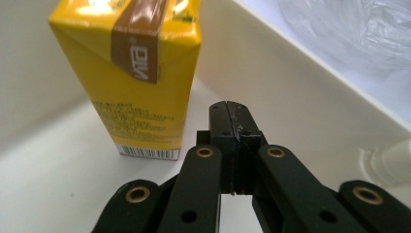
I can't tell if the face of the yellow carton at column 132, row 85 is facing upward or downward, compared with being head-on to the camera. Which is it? down
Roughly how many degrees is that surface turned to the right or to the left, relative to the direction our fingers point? 5 degrees left
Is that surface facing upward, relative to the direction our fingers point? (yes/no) no
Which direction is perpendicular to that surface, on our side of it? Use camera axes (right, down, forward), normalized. (-0.06, 0.87, -0.50)
